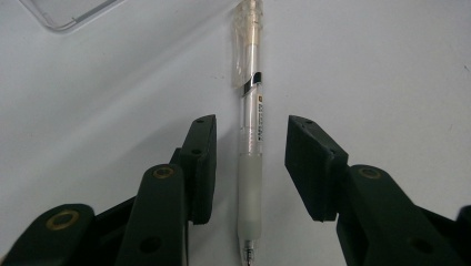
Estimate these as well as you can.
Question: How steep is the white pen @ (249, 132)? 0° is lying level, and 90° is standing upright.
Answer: 2°.

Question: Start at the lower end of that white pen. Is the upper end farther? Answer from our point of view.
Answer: Yes.

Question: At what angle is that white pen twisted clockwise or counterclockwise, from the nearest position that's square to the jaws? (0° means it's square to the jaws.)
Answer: 0°.

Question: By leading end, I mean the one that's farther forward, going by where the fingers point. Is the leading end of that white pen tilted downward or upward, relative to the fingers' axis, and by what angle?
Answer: Upward by 62°.

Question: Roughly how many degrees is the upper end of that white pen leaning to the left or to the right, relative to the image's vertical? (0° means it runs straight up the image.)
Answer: 0°.

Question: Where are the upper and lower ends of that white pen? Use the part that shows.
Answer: (248, 0) and (250, 265)

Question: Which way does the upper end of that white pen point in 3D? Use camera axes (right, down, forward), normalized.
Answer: x=0.01, y=-0.98, z=0.19

